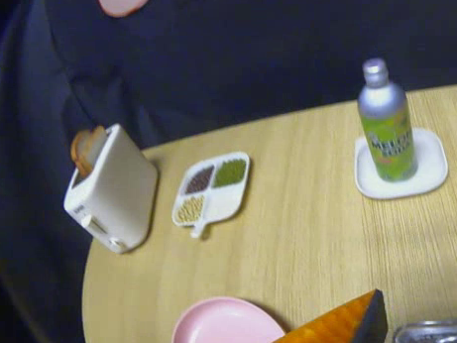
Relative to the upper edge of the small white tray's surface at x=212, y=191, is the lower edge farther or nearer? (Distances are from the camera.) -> nearer
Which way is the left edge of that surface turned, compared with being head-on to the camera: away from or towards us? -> away
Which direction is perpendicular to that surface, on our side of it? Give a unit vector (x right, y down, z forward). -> (-0.48, -0.68, -0.56)
